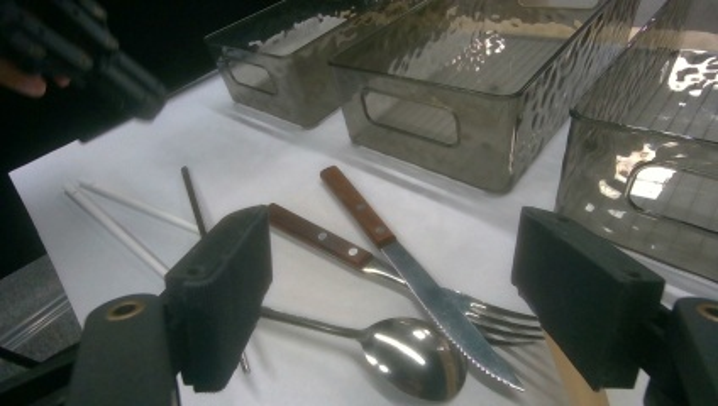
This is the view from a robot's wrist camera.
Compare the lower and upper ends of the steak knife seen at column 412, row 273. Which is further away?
upper
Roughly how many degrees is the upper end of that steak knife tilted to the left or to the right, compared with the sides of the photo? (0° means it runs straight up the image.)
40° left
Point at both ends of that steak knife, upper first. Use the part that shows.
column 325, row 168 and column 514, row 396
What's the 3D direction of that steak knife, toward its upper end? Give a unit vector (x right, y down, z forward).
(-0.47, -0.55, 0.69)
